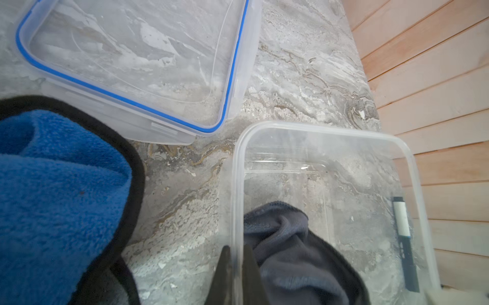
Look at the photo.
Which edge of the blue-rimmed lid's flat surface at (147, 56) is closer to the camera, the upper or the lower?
Lower.

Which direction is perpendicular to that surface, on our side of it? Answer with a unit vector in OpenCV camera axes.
[0.50, -0.21, -0.84]

